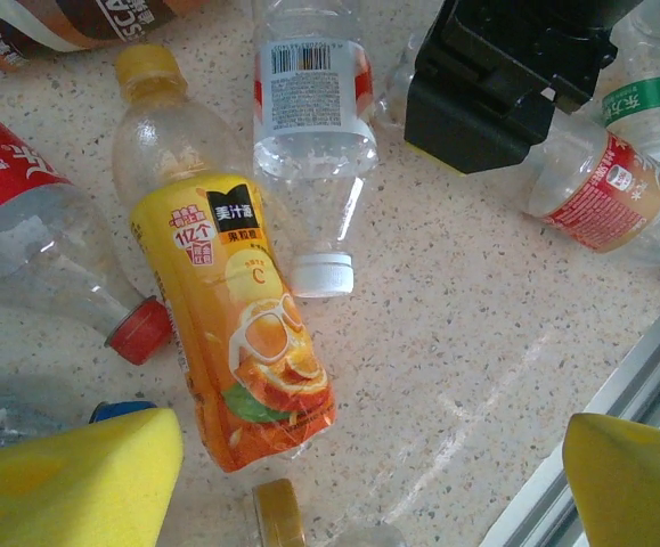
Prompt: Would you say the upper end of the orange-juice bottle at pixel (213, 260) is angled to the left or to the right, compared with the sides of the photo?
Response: Left

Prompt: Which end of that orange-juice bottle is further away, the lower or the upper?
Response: Upper

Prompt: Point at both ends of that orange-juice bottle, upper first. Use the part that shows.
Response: (137, 45) and (282, 452)

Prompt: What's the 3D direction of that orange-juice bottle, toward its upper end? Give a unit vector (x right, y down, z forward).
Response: [-0.36, -0.92, 0.16]

